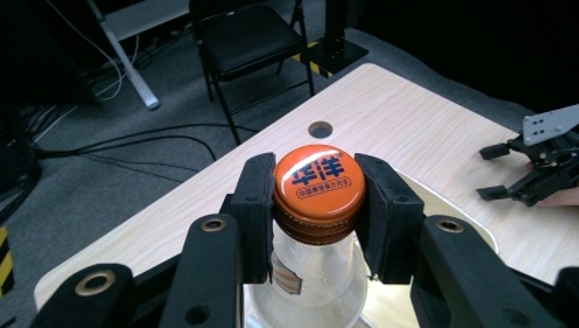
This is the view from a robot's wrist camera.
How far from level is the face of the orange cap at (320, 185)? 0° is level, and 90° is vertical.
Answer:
6°
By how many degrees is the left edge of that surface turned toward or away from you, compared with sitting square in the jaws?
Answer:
2° away
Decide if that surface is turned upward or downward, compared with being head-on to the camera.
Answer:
up
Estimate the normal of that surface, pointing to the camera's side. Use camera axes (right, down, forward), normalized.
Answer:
[-0.04, -0.67, -0.74]
